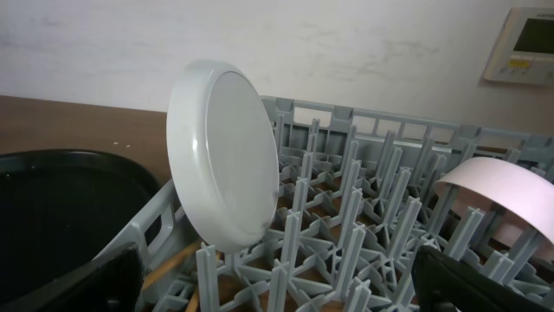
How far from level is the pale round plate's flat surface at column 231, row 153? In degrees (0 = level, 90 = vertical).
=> 70°
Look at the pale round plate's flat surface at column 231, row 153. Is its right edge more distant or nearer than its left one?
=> more distant
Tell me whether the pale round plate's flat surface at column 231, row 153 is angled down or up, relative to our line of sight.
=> up
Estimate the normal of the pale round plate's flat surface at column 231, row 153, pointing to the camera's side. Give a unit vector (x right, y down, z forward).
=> [0.94, -0.16, -0.31]
